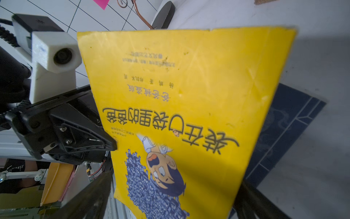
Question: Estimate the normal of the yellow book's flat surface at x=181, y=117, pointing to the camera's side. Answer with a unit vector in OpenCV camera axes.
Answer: [-0.47, 0.33, -0.82]

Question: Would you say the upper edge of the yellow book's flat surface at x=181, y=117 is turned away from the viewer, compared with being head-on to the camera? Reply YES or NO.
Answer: NO

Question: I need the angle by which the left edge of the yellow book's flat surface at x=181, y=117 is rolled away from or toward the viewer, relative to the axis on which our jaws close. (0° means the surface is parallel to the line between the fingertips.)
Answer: away by 29 degrees

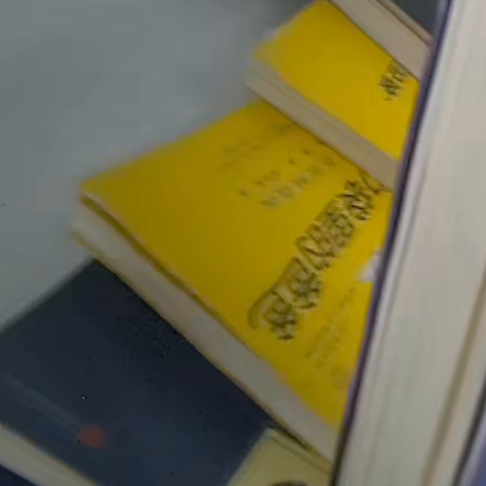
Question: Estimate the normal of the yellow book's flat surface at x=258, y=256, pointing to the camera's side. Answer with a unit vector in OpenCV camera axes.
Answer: [0.32, -0.52, -0.79]

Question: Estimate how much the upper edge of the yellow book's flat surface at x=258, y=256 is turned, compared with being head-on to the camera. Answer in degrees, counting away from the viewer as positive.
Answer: 33

